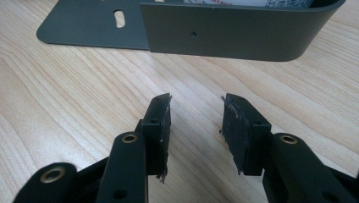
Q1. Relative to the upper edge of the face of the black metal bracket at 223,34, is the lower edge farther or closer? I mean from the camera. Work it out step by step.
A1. Normal (right, down, forward): (-0.11, 0.87, -0.48)
Result: farther

